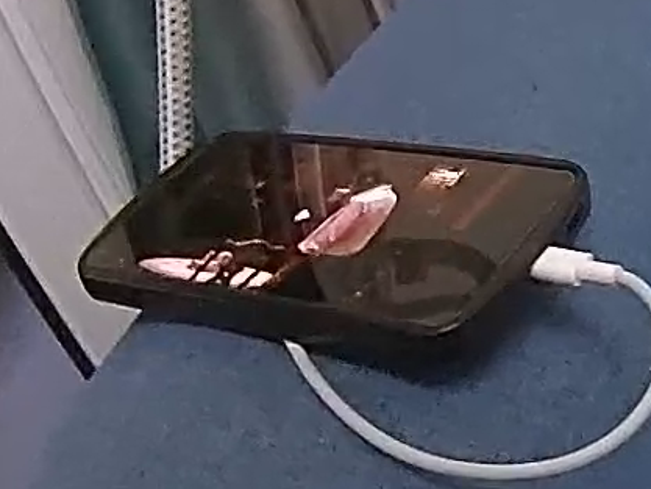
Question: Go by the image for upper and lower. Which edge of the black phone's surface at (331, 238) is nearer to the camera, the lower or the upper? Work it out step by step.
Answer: Normal (right, down, forward): [-0.32, -0.80, -0.52]
Result: The lower edge.

